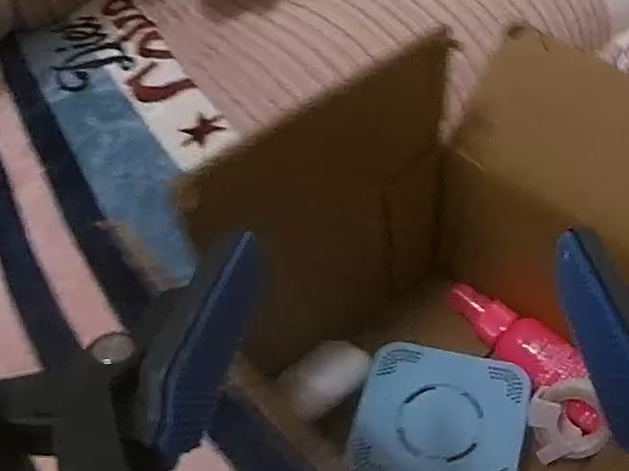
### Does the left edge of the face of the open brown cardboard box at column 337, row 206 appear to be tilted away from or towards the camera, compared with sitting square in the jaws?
Towards.

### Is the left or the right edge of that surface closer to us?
Left.

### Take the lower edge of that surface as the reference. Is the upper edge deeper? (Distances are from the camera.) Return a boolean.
False

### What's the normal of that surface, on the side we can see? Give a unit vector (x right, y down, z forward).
x=0.60, y=0.58, z=-0.55

